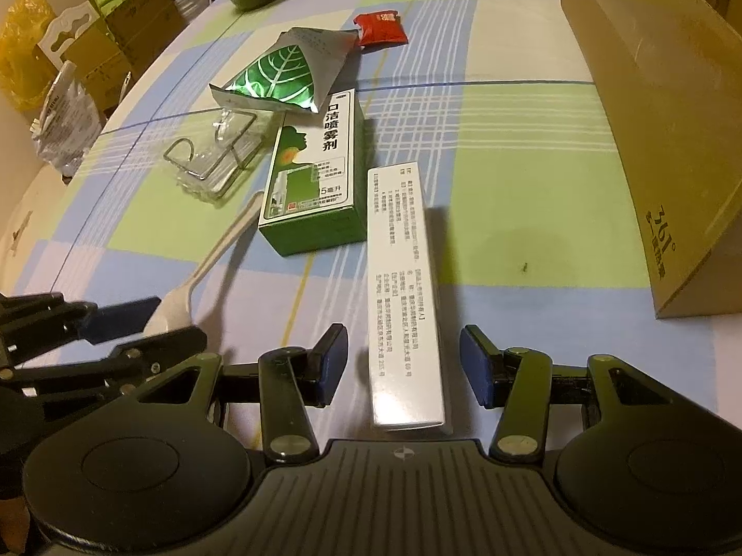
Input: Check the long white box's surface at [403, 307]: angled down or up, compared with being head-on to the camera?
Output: up
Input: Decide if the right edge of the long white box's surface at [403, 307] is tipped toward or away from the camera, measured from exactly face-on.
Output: toward
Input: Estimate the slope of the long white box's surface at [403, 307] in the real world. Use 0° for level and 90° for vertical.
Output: 2 degrees
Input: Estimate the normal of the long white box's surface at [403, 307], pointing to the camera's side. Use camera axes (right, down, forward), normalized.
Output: x=-0.27, y=-0.47, z=-0.84
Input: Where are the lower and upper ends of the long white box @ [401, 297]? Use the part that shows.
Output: [413, 430] and [389, 164]
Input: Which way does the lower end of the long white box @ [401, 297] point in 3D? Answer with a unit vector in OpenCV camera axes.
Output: x=0.04, y=0.87, z=-0.50
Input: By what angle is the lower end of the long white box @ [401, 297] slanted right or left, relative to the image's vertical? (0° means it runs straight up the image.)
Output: 5 degrees right
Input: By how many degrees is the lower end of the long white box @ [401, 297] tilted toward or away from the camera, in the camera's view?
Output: 30 degrees toward
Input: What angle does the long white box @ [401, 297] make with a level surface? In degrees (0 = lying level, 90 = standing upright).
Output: 2 degrees
